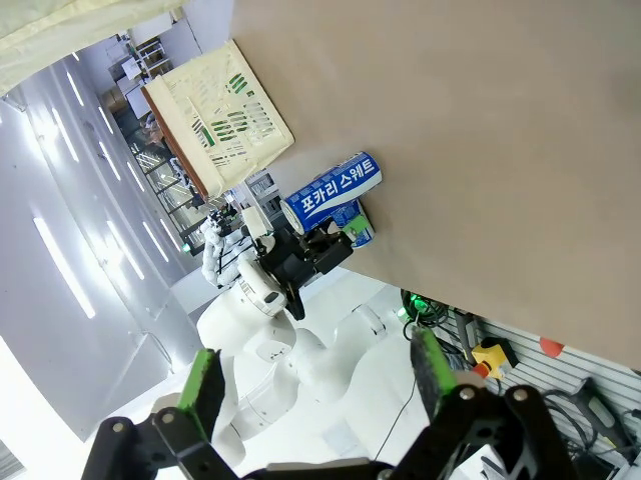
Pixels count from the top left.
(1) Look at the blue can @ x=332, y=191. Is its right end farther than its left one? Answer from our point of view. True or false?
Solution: true
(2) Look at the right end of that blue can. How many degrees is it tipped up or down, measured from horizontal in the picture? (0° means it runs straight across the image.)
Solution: 33 deg up
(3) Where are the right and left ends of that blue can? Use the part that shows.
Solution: x=376, y=163 and x=288, y=220
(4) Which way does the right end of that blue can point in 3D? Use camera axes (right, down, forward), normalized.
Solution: [0.81, -0.56, 0.18]
